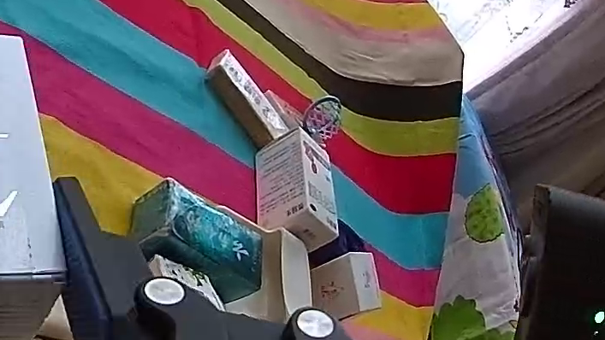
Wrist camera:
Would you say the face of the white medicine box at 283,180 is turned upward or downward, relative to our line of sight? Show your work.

Normal (right, down, forward): (-0.56, -0.46, -0.69)
Result: up

